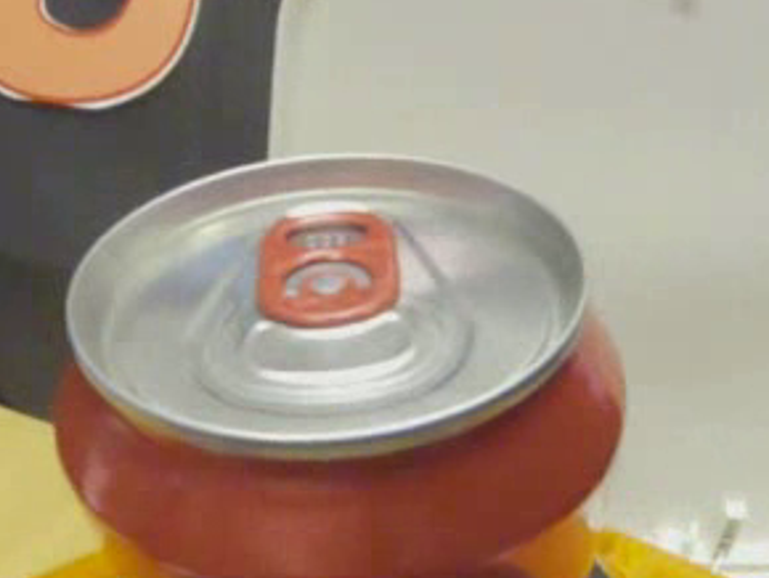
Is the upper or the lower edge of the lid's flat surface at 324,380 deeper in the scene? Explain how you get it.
Normal (right, down, forward): x=-0.04, y=-0.70, z=-0.71
Result: Upper.
